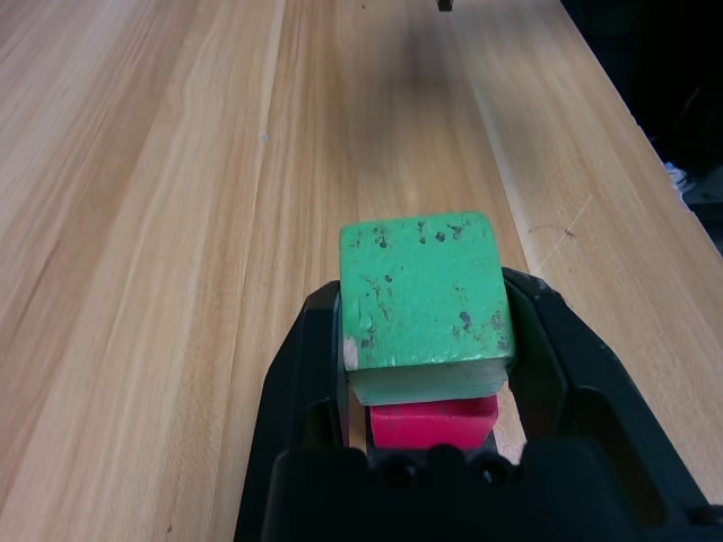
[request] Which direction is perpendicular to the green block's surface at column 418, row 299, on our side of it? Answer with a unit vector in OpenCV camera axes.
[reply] x=-0.10, y=-0.49, z=-0.87
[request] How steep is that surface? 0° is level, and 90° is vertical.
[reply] 6°
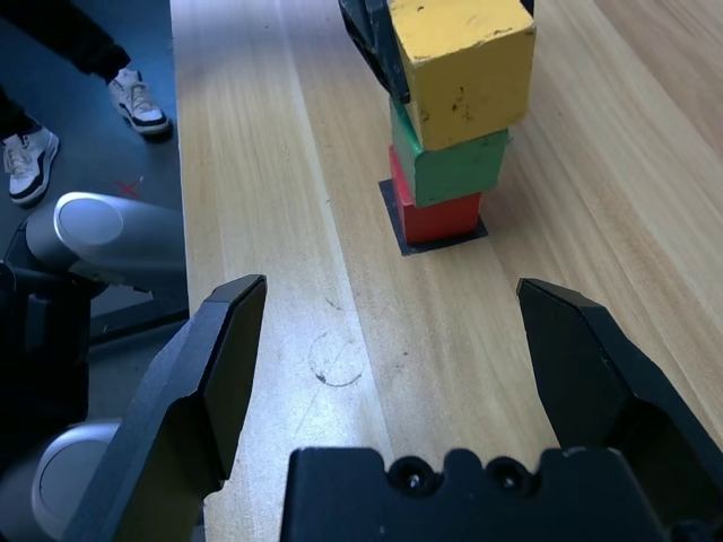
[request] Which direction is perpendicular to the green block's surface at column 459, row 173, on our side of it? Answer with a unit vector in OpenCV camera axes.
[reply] x=0.21, y=0.85, z=-0.49
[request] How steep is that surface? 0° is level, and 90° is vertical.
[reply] 88°
